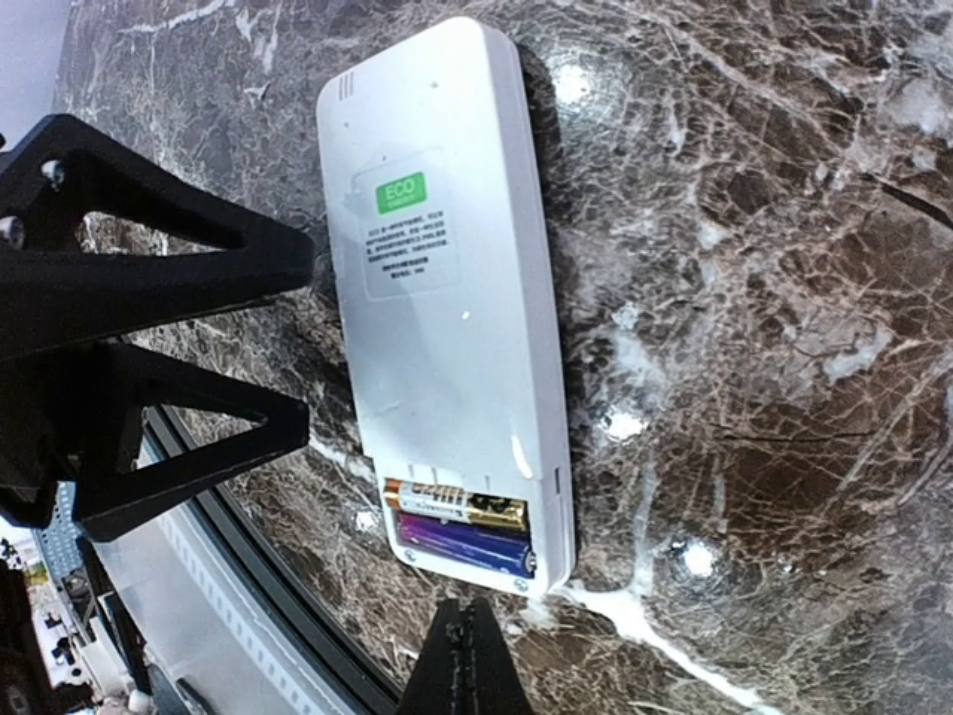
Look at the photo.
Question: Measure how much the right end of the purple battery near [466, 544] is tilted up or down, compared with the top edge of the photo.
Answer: 15 deg down

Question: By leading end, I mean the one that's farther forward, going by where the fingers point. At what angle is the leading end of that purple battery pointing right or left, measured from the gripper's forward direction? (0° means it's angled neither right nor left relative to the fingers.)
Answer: 56 deg left

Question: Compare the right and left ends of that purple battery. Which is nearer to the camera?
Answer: the right end

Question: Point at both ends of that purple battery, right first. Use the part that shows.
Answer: [536, 562] and [397, 523]

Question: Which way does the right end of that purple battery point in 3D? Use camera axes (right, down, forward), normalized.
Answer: (0.82, 0.02, -0.57)

